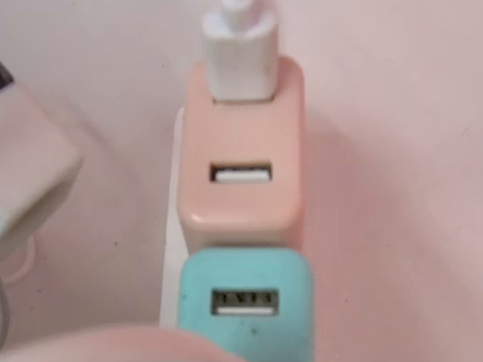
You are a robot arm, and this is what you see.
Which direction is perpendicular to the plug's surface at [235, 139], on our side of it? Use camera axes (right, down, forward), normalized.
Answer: (-0.09, -0.61, -0.79)
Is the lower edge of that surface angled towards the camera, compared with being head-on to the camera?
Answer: Yep
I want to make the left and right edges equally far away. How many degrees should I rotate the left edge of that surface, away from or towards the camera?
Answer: Turn it 8° towards the camera
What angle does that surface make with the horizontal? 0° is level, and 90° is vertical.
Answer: 5°
